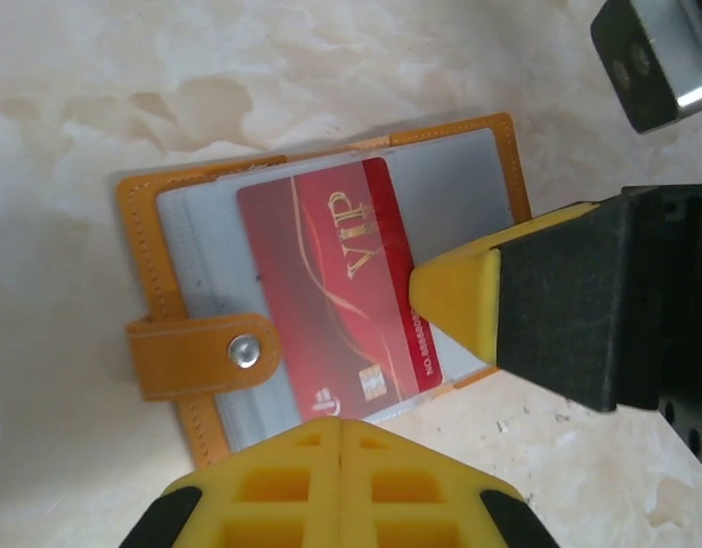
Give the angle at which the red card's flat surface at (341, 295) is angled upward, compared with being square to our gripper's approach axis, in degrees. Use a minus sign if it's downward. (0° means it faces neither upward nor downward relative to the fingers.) 29
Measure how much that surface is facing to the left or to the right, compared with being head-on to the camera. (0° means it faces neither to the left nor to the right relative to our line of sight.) 23 deg right
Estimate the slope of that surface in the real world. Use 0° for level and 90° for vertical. 5 deg
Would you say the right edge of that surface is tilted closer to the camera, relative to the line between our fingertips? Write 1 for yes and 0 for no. 0
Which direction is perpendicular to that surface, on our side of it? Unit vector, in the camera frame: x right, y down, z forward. [0.41, -0.06, -0.91]
